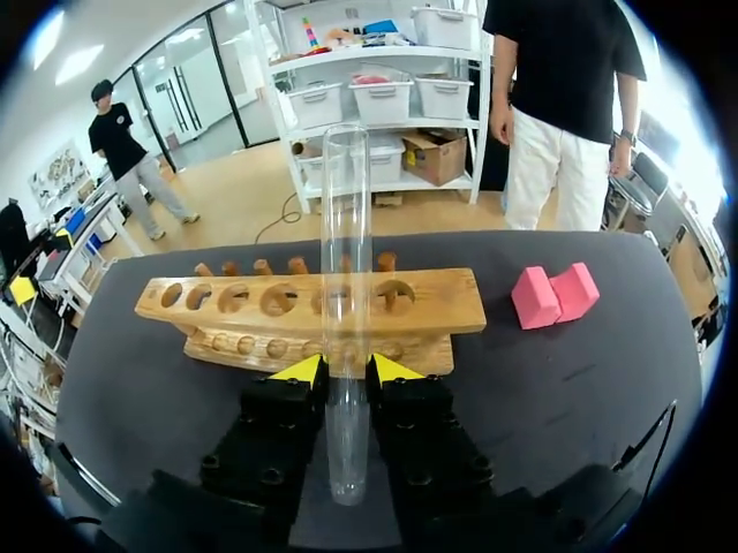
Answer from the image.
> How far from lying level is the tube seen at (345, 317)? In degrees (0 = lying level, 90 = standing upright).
30°.
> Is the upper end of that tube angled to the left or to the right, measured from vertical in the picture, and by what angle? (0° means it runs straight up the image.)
1° left.
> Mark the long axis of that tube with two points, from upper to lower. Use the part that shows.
(345, 124) and (349, 505)
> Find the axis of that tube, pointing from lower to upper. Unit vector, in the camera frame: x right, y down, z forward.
[-0.02, -0.99, 0.13]
